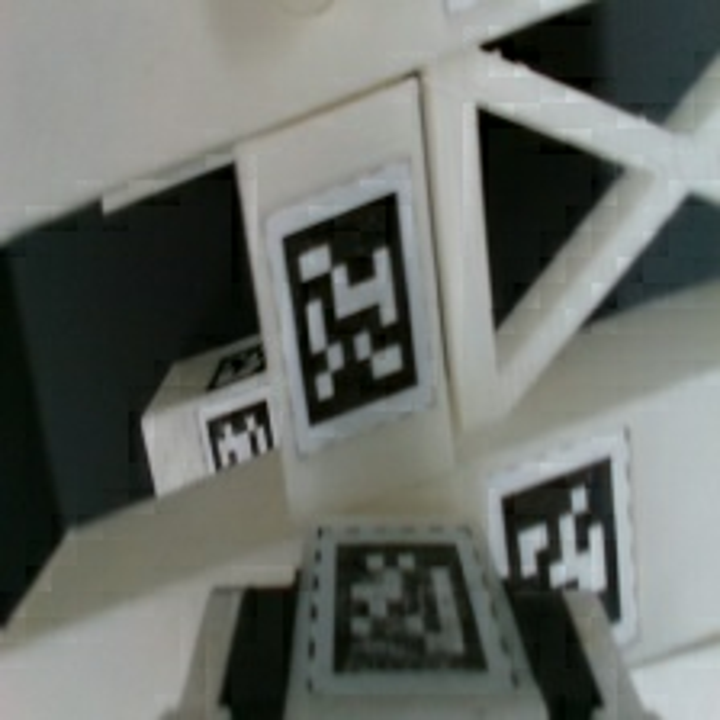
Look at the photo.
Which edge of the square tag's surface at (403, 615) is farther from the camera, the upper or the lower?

The upper edge.

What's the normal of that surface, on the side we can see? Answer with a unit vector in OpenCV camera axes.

(0.01, -0.96, -0.27)

